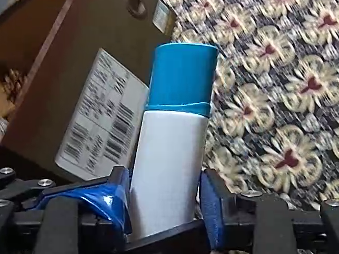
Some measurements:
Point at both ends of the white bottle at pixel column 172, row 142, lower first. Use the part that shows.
column 156, row 242 and column 188, row 41

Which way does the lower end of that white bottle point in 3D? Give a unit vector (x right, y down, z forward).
x=-0.15, y=0.97, z=-0.18

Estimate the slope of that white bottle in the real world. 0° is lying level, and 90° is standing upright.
12°.

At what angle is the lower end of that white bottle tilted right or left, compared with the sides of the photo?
9° left.

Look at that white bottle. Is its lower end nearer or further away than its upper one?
Nearer.

